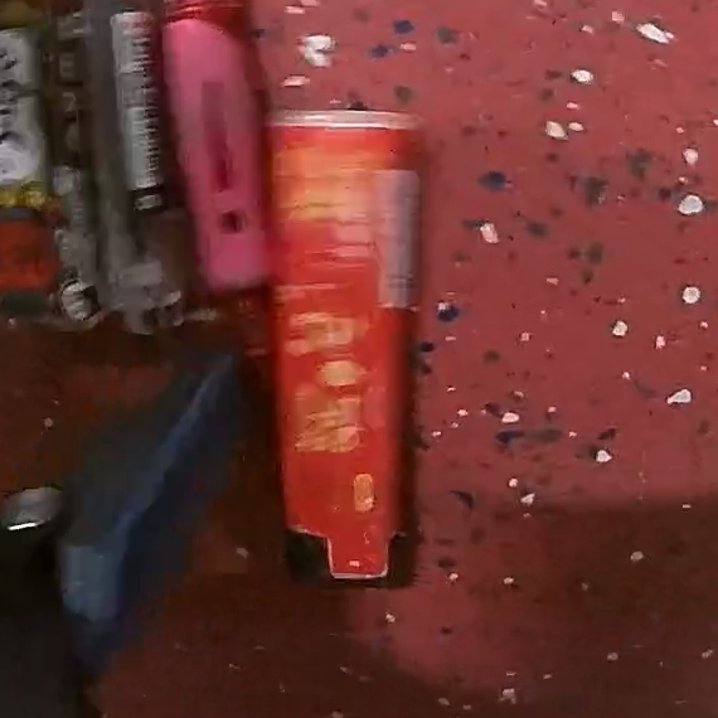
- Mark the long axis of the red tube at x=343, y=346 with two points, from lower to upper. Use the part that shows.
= x=349, y=581 and x=346, y=109
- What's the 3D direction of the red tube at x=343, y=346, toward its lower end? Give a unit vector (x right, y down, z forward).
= (-0.01, 0.93, 0.37)
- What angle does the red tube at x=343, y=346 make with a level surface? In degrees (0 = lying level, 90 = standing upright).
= 1°
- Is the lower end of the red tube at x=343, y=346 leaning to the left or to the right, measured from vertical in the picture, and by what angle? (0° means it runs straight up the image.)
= 0°
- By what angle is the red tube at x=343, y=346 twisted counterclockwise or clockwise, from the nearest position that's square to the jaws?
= 3° clockwise
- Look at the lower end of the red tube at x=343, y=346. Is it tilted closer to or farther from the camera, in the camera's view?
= Farther from the camera
